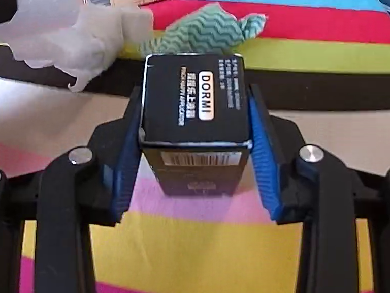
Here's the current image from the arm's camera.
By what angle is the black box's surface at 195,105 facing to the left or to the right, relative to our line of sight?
0 degrees.

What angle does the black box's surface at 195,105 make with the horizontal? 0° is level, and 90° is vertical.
17 degrees.

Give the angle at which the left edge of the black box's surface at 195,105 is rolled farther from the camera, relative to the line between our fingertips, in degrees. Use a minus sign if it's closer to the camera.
0

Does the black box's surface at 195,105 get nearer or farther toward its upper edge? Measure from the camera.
Farther.

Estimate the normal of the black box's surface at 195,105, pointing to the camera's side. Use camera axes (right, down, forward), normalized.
x=-0.01, y=-0.30, z=-0.95

